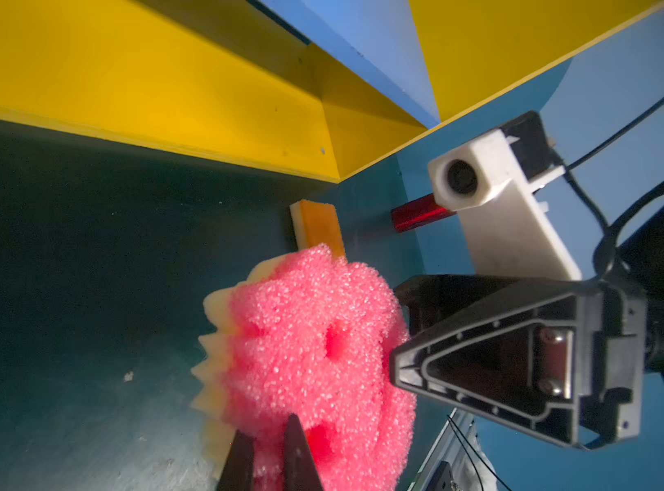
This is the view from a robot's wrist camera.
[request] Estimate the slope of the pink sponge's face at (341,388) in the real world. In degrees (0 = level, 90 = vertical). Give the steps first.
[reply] Normal (right, down, forward): [0.76, -0.21, -0.61]
Up: [0.81, -0.25, -0.53]
Result: 6 deg.
